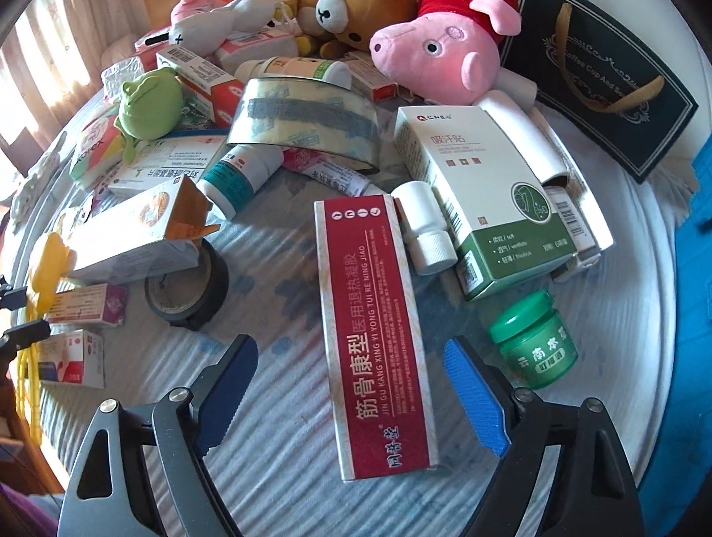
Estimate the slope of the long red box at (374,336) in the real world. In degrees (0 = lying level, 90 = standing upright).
0 degrees
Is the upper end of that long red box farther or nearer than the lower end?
farther
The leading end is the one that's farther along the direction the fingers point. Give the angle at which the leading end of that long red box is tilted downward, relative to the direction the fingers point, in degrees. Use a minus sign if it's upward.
-51
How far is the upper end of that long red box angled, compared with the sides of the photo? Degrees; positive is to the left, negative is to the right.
7
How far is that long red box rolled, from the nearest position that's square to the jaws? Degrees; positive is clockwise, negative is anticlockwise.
-8
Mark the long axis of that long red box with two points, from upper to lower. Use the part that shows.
(354,195) and (391,476)
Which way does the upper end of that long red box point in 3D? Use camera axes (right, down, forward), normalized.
x=-0.12, y=-0.92, z=0.38
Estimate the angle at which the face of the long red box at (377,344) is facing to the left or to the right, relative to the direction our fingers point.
1 degree to the left
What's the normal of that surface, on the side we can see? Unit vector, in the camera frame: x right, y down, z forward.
x=0.01, y=-0.39, z=-0.92
